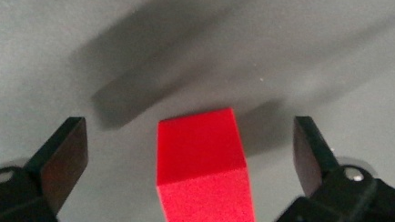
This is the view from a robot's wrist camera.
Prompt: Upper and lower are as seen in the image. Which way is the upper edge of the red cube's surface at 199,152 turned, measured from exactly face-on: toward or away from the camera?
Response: away

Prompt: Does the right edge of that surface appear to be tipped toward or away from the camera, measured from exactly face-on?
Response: toward

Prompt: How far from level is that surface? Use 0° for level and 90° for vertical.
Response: 90°

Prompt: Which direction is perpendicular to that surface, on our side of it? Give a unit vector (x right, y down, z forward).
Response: [-0.18, -0.76, -0.62]

